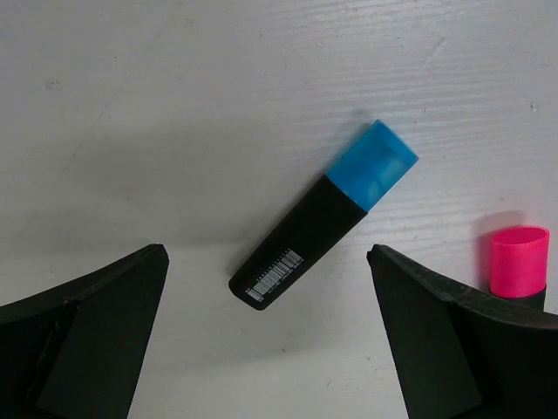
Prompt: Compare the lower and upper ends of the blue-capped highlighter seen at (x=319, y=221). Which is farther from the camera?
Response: lower

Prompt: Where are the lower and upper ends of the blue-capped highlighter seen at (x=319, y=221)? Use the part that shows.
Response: (x=243, y=302) and (x=398, y=137)

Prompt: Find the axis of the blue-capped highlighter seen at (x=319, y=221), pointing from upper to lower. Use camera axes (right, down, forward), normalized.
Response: (-0.64, 0.72, 0.27)

